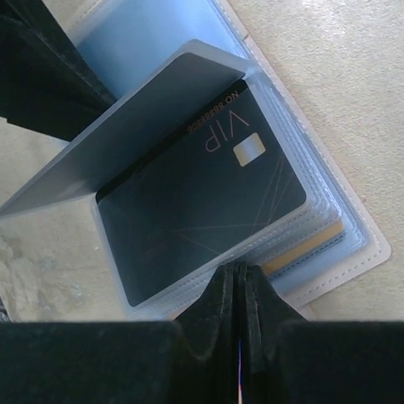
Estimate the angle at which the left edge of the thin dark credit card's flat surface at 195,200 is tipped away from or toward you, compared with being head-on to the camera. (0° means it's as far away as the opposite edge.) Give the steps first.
Normal (right, down, forward): x=-0.48, y=-0.01, z=-0.88
Result: 29 deg away
